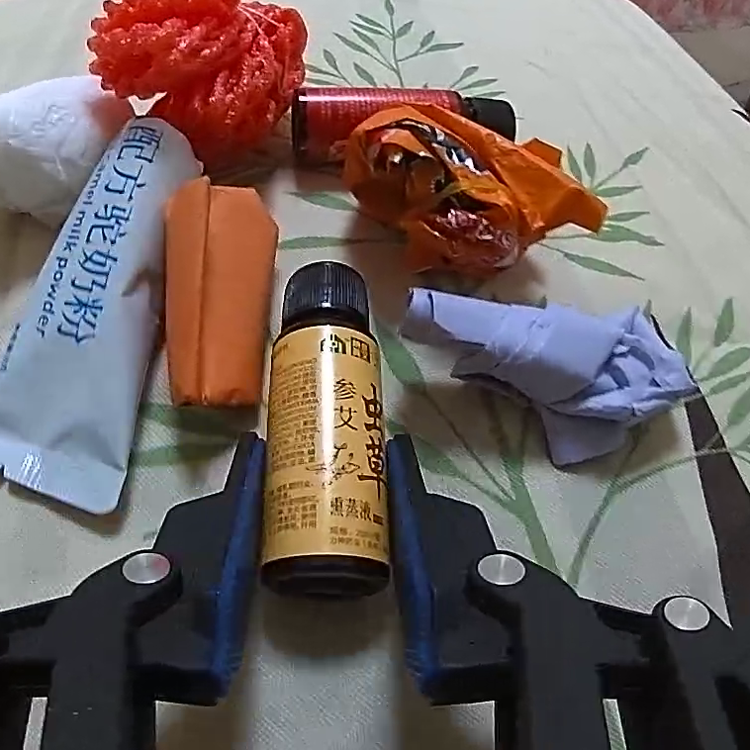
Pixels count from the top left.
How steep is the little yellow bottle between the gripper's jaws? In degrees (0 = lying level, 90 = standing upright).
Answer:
0°
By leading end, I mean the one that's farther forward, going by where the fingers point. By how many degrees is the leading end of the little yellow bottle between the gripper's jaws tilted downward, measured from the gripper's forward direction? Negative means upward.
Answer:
-36
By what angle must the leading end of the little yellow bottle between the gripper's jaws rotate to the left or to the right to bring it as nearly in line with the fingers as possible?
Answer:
turn it to the right by 2°
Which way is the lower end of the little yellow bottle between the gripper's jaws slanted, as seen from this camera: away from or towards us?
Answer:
towards us
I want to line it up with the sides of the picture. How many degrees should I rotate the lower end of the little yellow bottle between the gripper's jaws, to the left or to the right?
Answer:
turn it to the left by 2°
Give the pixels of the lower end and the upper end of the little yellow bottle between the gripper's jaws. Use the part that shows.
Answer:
column 332, row 598 and column 321, row 261
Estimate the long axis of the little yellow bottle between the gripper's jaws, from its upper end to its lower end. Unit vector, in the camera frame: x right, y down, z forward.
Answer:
[0.07, 0.84, -0.53]
